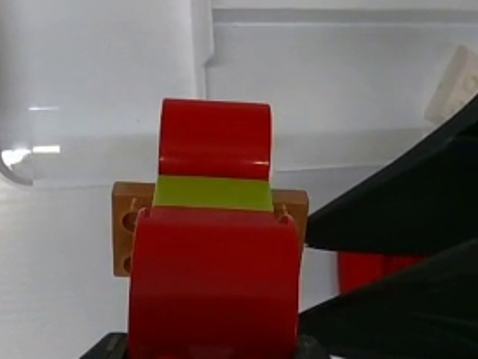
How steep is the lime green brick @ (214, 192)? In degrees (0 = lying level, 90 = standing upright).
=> 14°
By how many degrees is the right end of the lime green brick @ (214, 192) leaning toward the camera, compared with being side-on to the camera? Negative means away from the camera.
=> 0
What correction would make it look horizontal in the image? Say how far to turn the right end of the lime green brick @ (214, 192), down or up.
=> turn it up by 3°
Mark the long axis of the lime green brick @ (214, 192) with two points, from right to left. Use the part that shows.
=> (273, 195) and (154, 189)
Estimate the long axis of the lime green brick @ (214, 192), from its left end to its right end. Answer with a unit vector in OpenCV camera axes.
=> [1.00, 0.05, 0.04]
